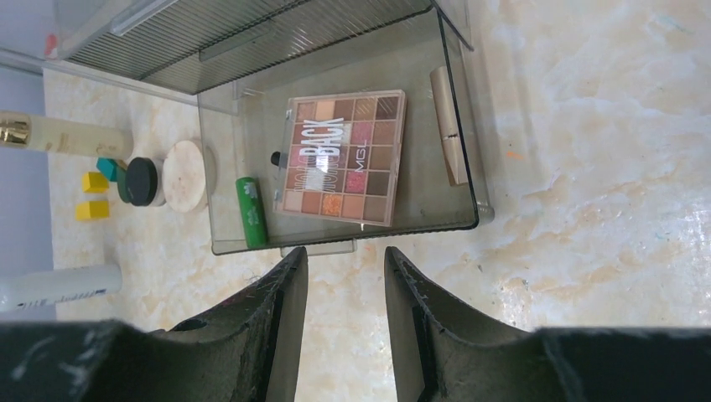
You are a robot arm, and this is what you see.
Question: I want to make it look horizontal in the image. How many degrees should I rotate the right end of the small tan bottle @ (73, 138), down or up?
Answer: turn it up by 7 deg

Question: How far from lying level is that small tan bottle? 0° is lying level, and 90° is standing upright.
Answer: 88 deg

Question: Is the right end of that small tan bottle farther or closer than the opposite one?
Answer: farther

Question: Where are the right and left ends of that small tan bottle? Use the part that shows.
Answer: (132, 145) and (0, 129)

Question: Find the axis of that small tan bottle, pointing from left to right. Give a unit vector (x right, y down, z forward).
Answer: x=0.57, y=0.00, z=0.82

